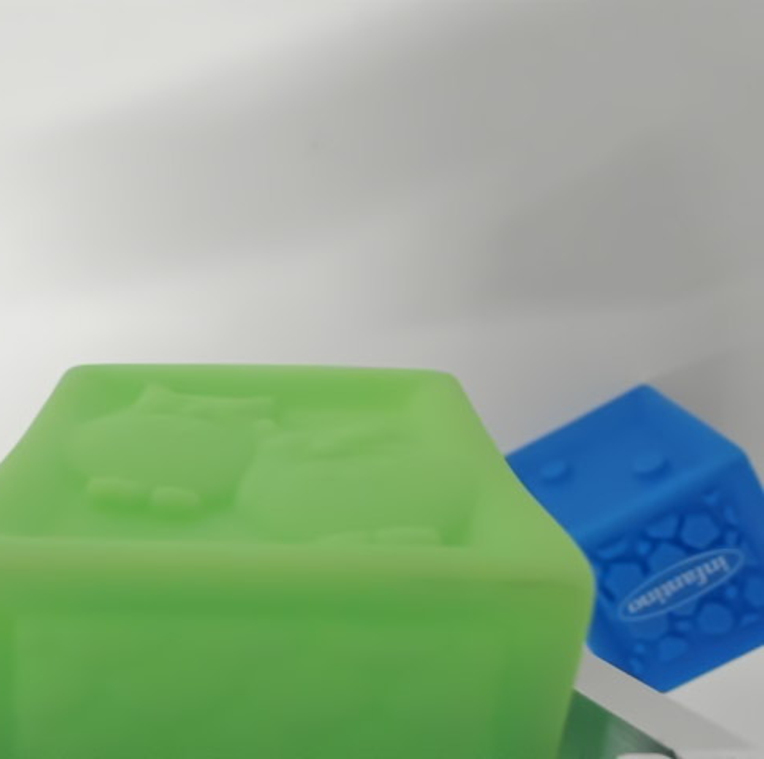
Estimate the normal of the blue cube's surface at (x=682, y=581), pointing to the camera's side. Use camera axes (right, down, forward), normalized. x=0.11, y=0.34, z=-0.93
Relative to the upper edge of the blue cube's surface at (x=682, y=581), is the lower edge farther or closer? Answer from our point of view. Farther
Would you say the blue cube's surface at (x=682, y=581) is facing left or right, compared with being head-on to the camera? Right
